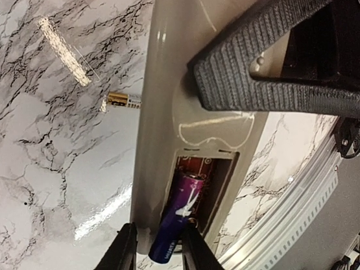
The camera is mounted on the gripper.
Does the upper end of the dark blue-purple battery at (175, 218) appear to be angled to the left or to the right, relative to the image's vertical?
right
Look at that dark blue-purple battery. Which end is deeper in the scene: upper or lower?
lower
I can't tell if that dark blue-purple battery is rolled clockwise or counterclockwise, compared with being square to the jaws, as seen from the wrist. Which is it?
CW
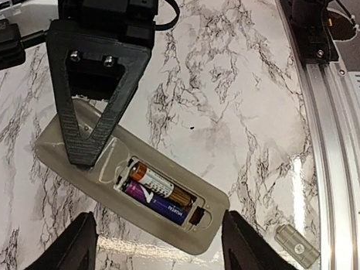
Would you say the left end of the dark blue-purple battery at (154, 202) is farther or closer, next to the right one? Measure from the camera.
closer
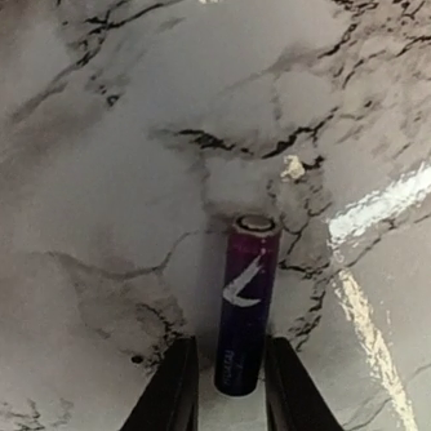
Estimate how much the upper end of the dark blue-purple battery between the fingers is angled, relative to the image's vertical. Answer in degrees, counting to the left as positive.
-7
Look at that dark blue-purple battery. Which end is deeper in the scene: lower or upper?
lower
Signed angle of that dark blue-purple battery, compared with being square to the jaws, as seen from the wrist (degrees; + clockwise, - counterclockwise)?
6
